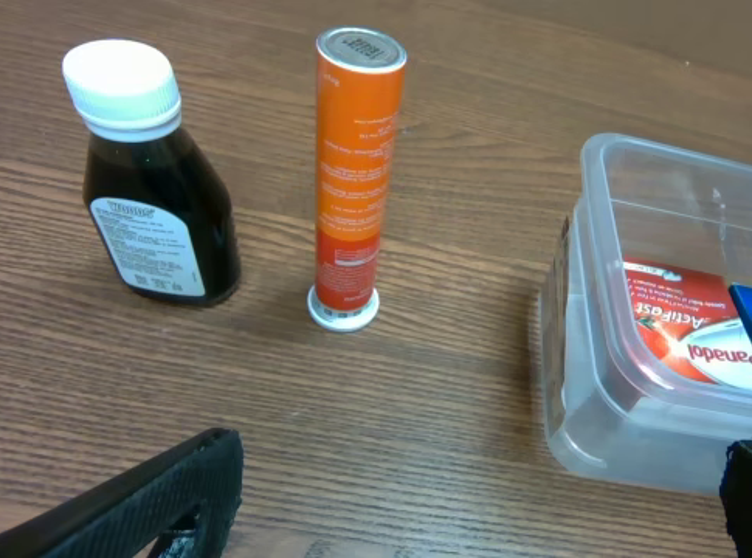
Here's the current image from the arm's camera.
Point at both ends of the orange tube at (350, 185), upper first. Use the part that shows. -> (363, 28) and (340, 329)
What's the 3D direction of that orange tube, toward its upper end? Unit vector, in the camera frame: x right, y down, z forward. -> x=0.09, y=-0.63, z=-0.77
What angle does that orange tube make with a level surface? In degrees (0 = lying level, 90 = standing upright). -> 89°
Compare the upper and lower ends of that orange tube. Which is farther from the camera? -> the lower end
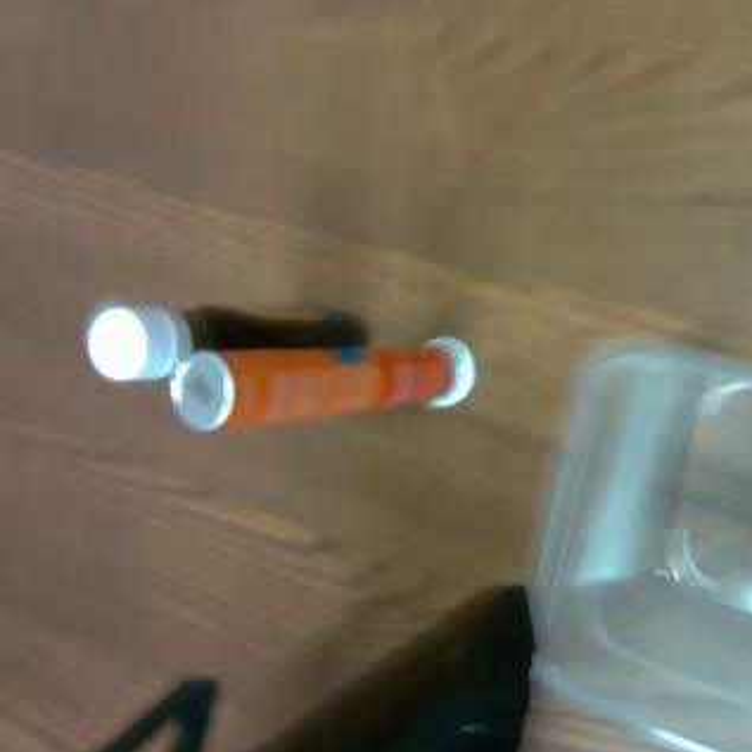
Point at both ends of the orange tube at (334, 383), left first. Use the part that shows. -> (171, 395) and (473, 372)
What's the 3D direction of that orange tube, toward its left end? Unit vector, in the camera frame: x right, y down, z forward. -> x=-0.66, y=0.05, z=-0.75
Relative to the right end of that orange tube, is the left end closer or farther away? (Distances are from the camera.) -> closer
